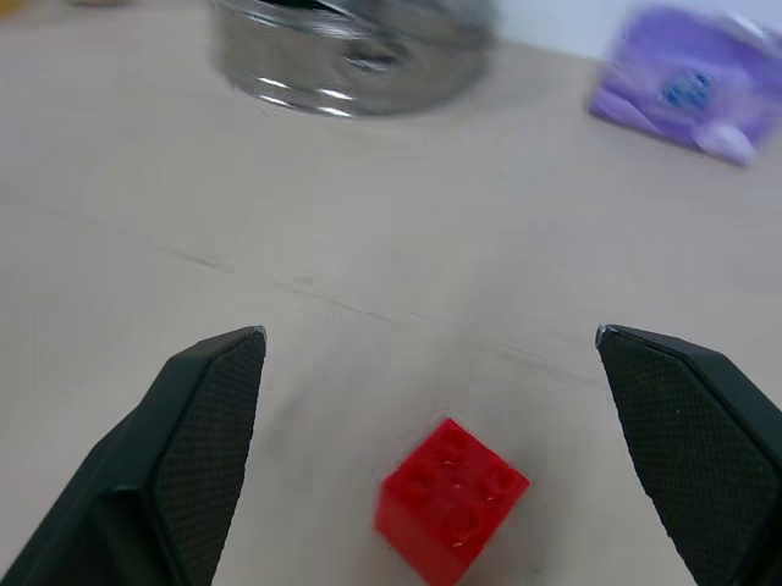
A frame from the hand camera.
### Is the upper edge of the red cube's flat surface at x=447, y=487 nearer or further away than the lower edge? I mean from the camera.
Further away.

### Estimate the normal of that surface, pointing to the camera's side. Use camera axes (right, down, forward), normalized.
[0.03, -0.63, -0.77]

